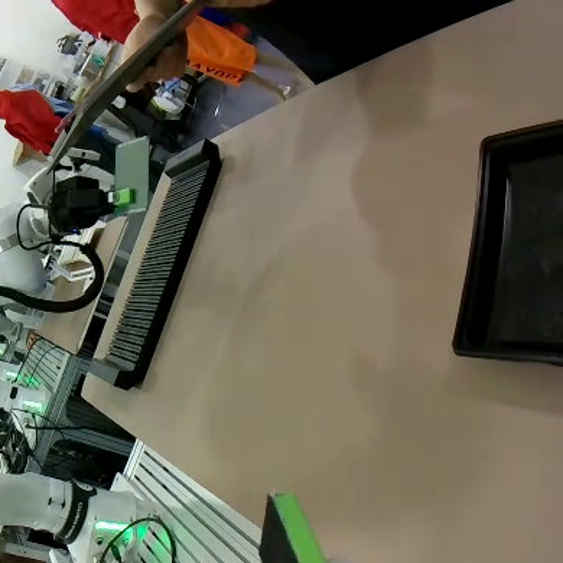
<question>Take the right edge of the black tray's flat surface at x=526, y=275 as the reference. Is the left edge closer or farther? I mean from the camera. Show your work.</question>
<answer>Normal (right, down, forward): (-0.78, -0.39, -0.49)
Result: farther</answer>
